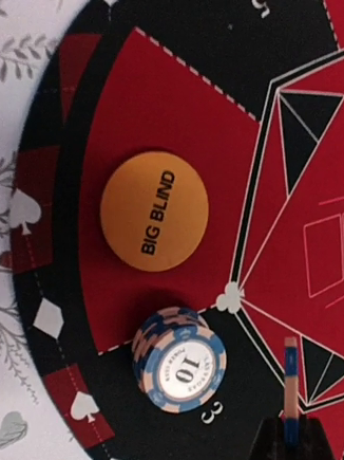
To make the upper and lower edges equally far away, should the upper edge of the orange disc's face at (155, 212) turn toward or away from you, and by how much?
Turn it away from me by 3°.
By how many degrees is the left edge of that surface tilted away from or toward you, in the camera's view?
Toward me by 23°.
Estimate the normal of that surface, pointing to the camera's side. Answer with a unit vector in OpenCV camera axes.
(0.44, 0.09, -0.90)
